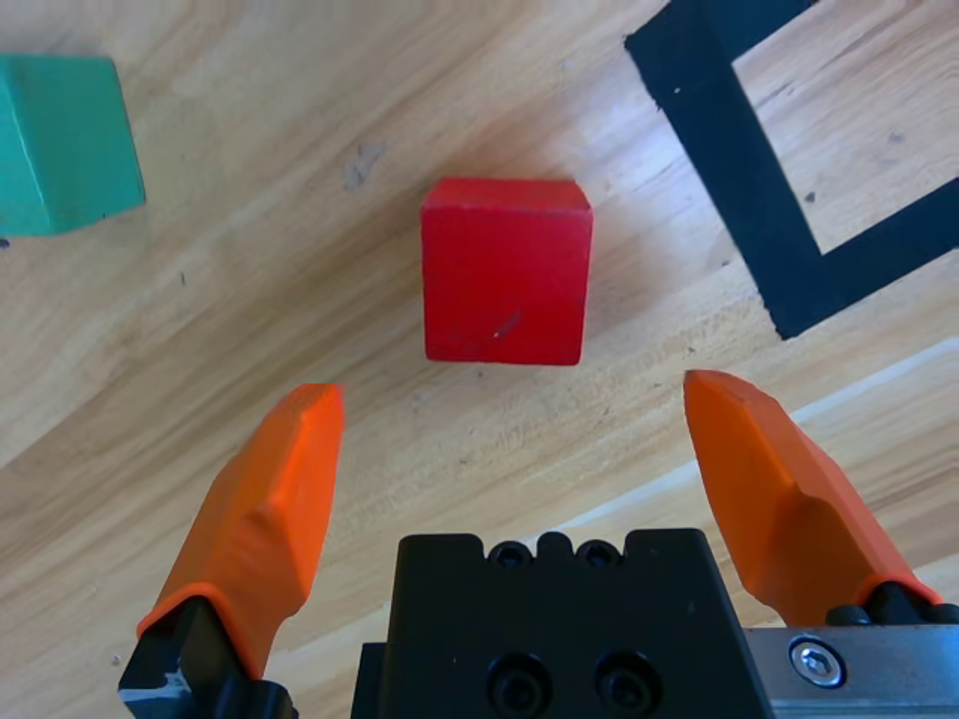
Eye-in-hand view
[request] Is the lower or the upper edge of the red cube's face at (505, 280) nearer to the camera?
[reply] the upper edge
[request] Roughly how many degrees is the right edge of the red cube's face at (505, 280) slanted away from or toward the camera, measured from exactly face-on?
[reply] 1 degree toward the camera
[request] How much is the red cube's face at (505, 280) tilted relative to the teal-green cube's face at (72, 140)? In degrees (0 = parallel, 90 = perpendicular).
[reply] 90 degrees
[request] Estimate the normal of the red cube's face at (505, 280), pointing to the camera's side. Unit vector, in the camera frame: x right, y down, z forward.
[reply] [-0.06, 0.43, -0.90]
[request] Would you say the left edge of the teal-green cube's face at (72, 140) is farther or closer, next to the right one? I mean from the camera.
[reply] closer
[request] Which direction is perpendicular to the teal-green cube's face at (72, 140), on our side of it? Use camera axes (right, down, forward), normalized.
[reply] [1.00, 0.02, -0.06]
